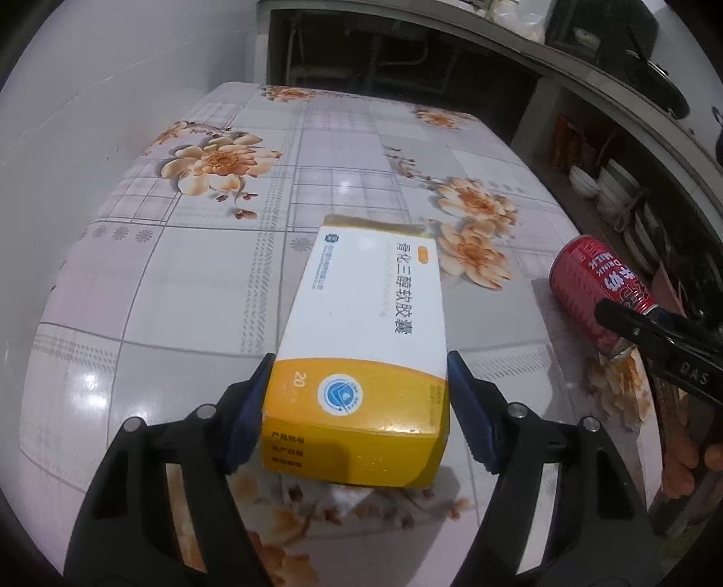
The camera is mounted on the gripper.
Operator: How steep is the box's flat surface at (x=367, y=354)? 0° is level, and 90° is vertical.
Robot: 6 deg.
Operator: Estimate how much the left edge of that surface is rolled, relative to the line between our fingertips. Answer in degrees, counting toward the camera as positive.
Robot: 6
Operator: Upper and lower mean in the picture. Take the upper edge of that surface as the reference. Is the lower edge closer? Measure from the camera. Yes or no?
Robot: Yes.
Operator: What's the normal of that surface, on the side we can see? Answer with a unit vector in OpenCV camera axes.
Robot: (0.11, -0.63, -0.77)
